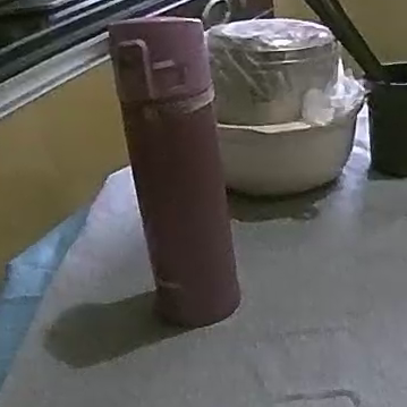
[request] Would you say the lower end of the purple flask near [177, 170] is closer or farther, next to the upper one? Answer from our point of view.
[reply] farther
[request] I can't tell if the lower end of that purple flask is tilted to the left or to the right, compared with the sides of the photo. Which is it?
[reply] to the right
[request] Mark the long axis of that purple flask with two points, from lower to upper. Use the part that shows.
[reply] [209, 325] and [148, 16]
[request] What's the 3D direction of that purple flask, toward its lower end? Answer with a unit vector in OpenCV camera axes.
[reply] x=0.16, y=0.87, z=0.46
